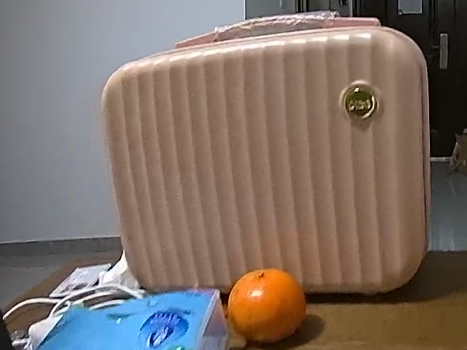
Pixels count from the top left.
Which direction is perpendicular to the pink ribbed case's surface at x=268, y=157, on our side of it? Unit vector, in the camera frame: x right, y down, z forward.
[-0.38, 0.22, -0.90]
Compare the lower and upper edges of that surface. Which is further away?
the lower edge
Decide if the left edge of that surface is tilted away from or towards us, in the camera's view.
away from us
